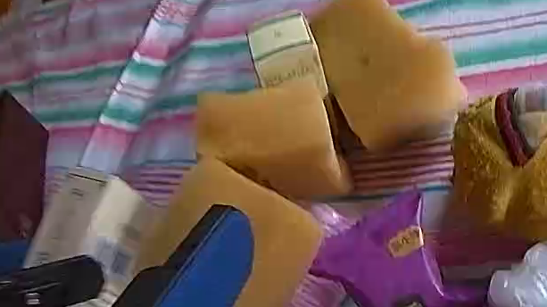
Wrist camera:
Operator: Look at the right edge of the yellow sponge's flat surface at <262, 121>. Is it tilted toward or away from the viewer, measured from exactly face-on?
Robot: Toward the viewer.
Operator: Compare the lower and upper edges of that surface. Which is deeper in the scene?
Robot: The upper edge.
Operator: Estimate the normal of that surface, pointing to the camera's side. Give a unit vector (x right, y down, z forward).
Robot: (-0.28, -0.31, -0.91)
